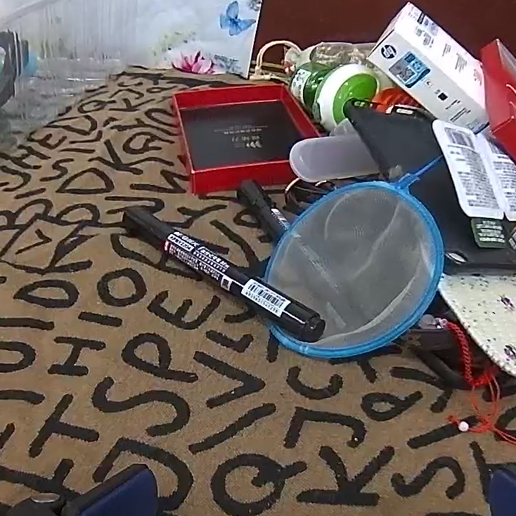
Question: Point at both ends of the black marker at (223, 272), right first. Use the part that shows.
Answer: (322, 335) and (124, 210)

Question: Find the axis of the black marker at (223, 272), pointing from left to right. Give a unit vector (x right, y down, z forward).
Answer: [0.72, 0.43, -0.54]

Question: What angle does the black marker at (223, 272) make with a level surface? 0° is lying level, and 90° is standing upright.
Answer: 3°

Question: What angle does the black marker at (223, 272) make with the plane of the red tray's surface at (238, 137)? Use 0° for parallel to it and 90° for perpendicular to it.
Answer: 4°

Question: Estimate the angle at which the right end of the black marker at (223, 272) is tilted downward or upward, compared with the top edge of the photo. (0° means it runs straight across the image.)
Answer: down by 32°

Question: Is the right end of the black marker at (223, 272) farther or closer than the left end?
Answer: closer

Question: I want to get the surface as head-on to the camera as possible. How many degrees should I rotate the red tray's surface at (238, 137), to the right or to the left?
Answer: turn it left by 3°

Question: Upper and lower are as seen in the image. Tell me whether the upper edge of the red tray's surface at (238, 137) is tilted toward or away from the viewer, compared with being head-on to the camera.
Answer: away

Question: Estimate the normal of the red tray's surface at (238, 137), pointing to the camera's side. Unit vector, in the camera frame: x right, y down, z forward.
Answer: [0.04, -0.75, -0.66]

